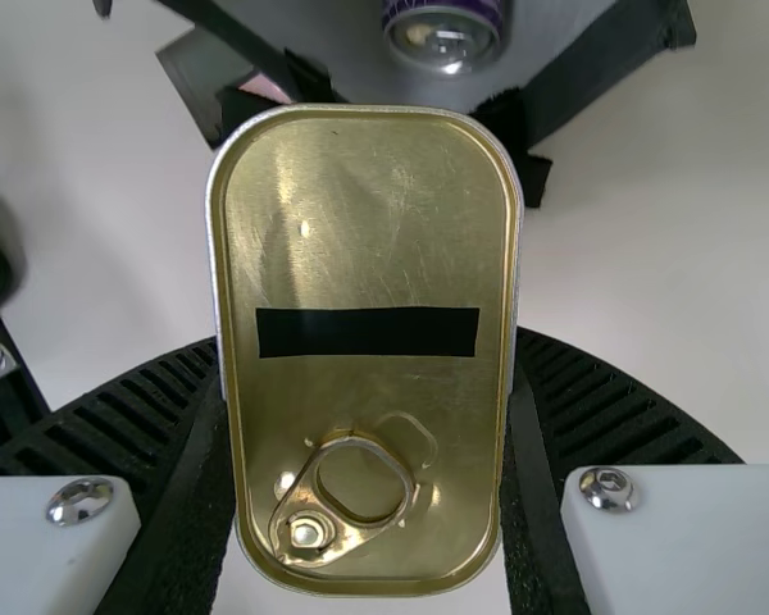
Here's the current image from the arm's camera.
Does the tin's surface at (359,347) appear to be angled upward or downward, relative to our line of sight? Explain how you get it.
Normal (right, down, forward): [-0.03, 0.17, -0.98]
Result: Down
